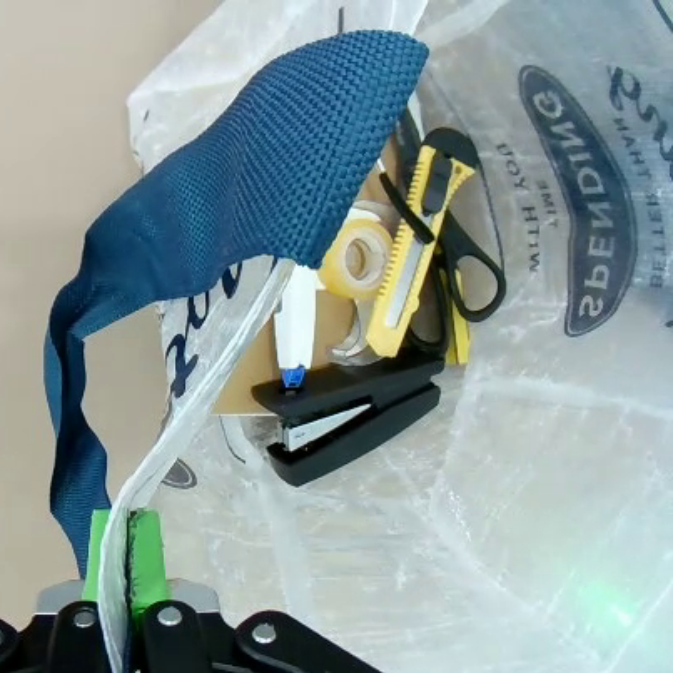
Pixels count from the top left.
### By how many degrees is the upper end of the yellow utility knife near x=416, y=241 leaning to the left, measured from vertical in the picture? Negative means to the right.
-19

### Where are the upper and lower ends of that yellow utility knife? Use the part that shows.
x=451, y=129 and x=375, y=352

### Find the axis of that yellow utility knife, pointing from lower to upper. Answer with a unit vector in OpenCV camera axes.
[0.36, -0.93, -0.05]

